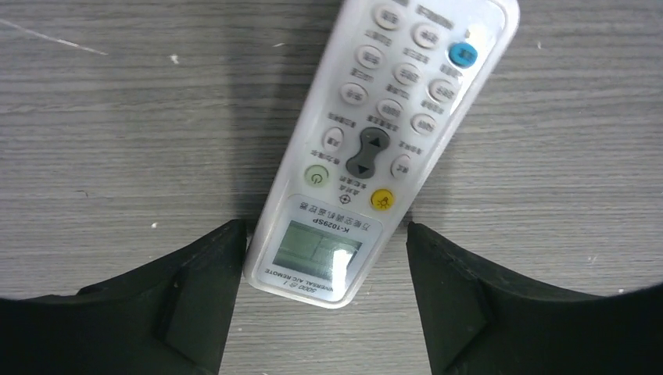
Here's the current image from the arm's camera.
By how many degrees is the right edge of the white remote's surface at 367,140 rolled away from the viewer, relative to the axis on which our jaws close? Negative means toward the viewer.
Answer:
4
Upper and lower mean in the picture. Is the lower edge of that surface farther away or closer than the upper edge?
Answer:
Farther away.
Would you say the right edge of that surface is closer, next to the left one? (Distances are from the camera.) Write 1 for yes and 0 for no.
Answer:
0
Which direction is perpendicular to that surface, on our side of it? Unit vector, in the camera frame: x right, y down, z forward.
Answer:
x=0.07, y=0.47, z=-0.88
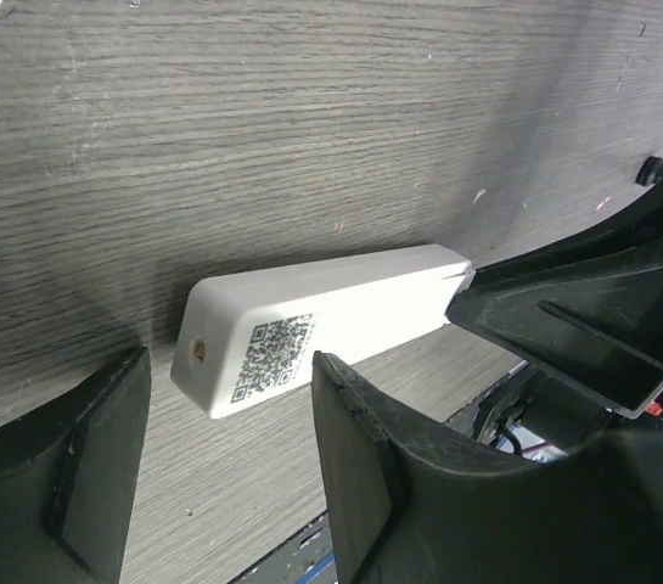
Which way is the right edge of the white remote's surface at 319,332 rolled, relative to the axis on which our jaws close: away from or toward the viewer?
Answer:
Away.
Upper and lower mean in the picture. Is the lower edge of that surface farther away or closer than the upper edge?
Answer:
Farther away.
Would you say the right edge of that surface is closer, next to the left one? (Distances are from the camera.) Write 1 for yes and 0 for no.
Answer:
0
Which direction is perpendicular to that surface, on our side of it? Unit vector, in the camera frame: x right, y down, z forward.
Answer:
x=0.76, y=0.41, z=-0.51
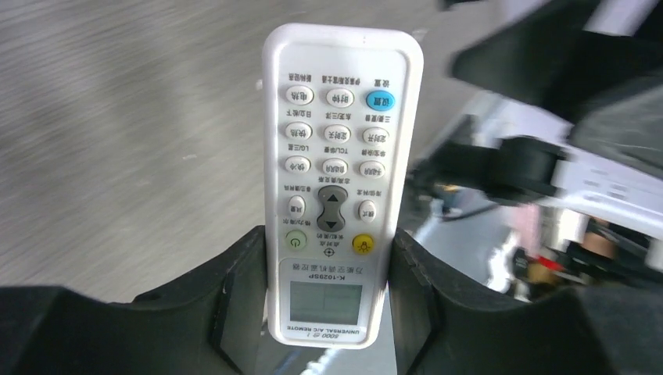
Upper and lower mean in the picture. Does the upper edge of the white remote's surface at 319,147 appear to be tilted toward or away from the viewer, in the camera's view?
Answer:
Toward.
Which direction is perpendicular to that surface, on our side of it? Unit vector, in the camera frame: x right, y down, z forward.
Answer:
x=0.00, y=0.39, z=-0.92
